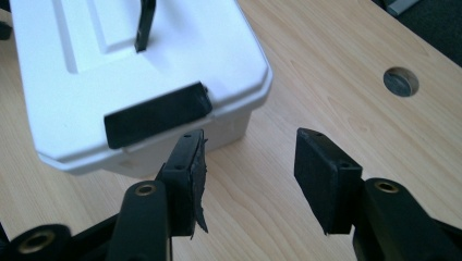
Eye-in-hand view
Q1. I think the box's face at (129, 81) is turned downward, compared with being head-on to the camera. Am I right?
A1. No

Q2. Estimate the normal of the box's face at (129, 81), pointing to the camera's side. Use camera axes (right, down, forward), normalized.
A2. [-0.01, -0.31, -0.95]

